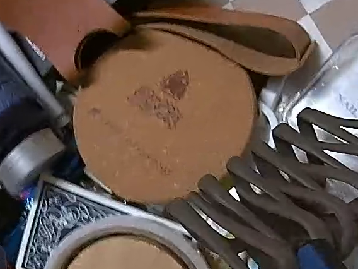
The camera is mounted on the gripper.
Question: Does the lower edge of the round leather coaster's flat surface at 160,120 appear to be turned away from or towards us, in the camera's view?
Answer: towards

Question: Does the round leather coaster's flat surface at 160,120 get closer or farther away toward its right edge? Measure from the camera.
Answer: closer

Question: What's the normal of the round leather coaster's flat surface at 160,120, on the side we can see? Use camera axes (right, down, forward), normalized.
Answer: (-0.10, -0.23, -0.97)

